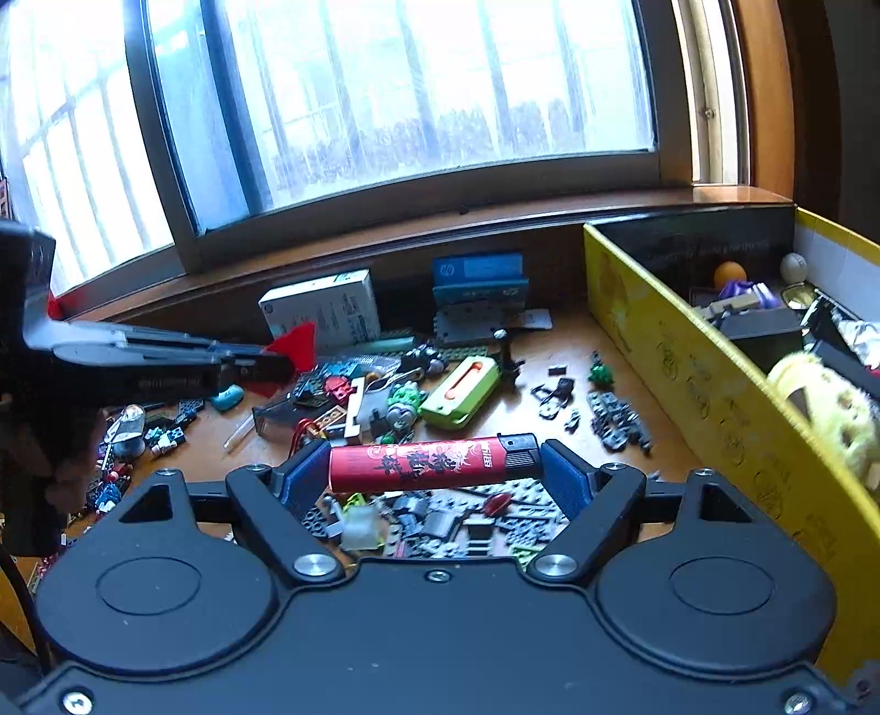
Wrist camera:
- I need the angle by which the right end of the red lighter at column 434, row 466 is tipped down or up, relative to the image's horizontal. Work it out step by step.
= Ends: right column 541, row 454; left column 327, row 472
Result: up by 5 degrees
